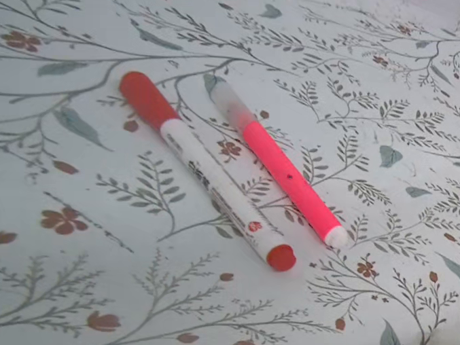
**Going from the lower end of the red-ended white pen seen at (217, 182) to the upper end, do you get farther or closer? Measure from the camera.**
Farther.

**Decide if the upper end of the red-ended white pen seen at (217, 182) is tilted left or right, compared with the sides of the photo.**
Left.

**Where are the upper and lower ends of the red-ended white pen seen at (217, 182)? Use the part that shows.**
(127, 73) and (289, 268)

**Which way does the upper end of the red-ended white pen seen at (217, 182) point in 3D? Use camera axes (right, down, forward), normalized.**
x=-0.43, y=-0.58, z=0.69

